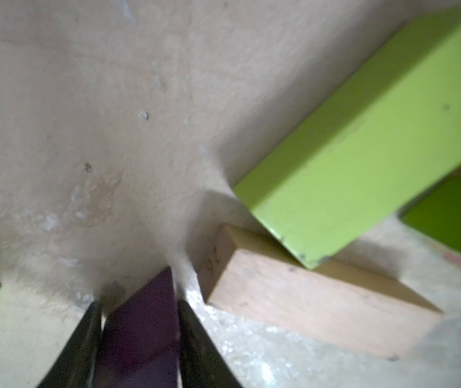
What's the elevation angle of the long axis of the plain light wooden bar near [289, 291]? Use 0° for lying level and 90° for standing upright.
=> 1°
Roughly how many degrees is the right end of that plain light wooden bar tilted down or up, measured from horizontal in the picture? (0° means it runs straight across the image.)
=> 18° down
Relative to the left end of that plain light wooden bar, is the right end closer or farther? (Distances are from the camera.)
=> farther
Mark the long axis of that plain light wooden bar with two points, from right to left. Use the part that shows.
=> [443, 342] and [200, 262]
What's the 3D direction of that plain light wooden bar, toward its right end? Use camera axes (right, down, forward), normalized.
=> (0.85, 0.30, 0.43)
